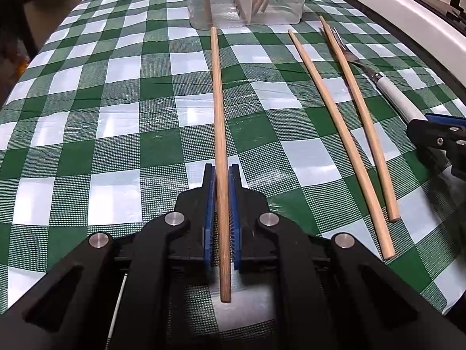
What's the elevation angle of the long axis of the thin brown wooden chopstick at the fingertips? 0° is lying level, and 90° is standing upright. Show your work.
Ends: upper (215, 26); lower (227, 302)
Axis, lower to upper (right, down, forward): [-0.07, -0.86, 0.51]
Up: [0.05, -0.51, -0.86]
Result: 0 degrees
